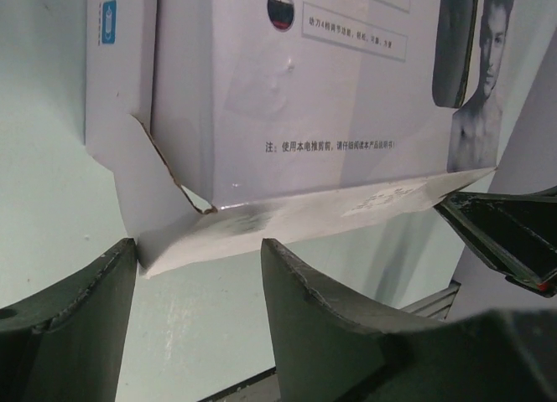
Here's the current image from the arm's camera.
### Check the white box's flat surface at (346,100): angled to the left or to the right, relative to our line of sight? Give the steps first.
Normal (right, down, forward): [0.73, 0.12, -0.68]
Result: Right

